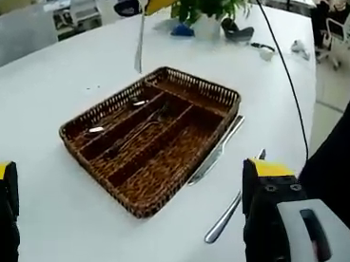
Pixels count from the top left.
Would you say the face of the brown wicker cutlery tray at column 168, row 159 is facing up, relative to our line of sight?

yes

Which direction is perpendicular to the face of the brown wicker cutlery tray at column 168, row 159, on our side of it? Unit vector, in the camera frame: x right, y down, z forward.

[0.05, -0.68, -0.73]

